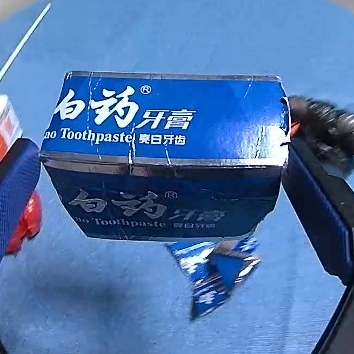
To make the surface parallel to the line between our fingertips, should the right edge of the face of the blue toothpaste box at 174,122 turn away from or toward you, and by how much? turn it away from me by 3°
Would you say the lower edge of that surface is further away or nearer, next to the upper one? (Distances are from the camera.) nearer
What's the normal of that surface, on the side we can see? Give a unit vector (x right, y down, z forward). (0.01, -0.32, -0.95)
